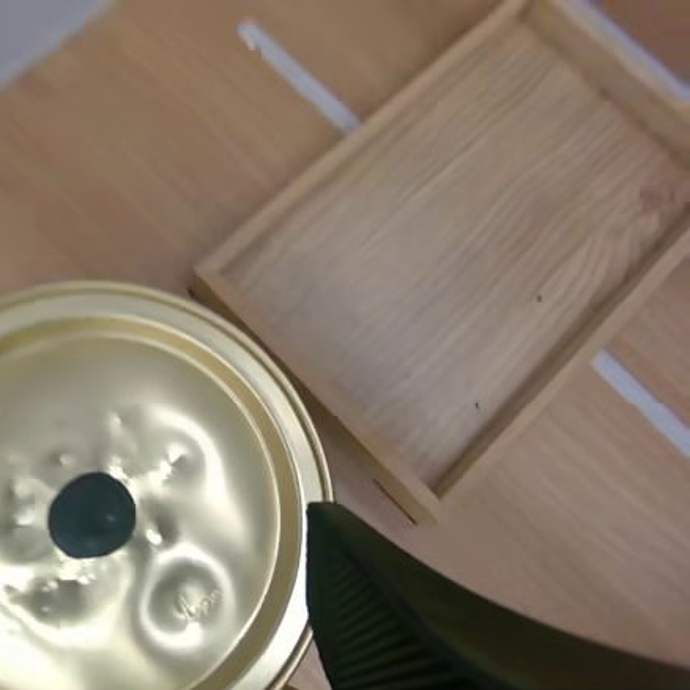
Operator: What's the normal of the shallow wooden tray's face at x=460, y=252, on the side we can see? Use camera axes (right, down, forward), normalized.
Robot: [0.31, -0.24, -0.92]
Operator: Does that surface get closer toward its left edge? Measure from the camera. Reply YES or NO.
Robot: YES
